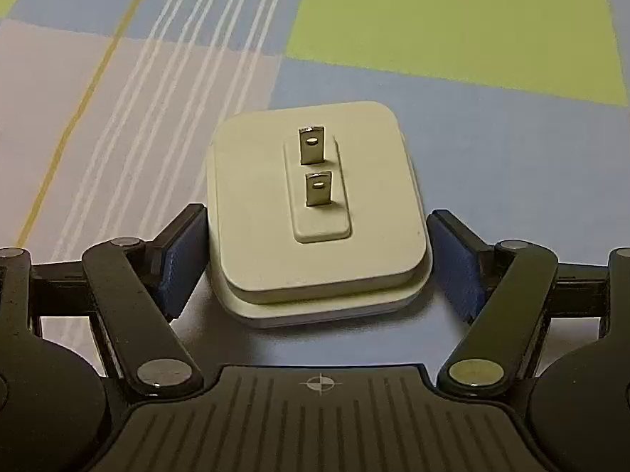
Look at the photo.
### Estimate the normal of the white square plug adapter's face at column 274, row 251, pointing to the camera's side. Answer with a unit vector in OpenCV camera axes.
[-0.01, -0.32, -0.95]

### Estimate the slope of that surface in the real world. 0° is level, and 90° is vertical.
1°.

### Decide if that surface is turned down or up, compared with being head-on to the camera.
Up.

